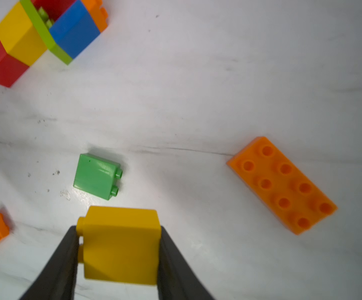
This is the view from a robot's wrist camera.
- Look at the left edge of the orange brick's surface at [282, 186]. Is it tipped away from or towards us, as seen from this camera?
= Towards us.
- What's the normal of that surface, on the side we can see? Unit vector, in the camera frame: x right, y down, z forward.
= [0.12, -0.01, -0.99]
